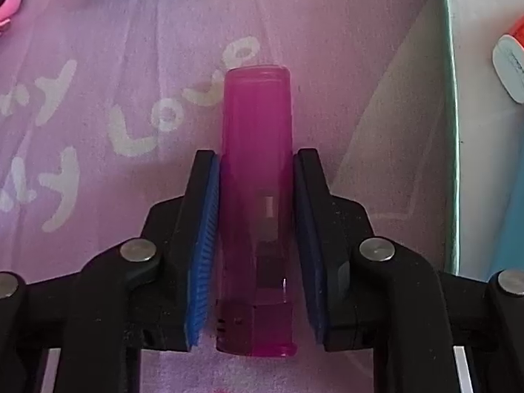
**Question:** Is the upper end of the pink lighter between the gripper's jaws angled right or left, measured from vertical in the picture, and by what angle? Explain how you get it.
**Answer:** Ends: upper [261, 66]; lower [249, 356]
Result: 2° right

